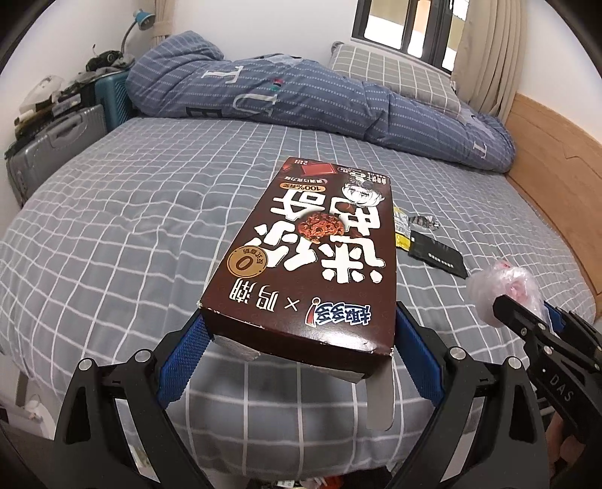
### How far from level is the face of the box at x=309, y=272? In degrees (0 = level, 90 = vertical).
7 degrees

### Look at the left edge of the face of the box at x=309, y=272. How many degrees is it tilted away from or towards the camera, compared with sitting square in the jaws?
2 degrees towards

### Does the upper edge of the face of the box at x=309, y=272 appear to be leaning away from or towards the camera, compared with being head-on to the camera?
Away

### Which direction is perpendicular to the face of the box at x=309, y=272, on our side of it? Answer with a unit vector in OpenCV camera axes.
(0.06, -0.67, -0.74)

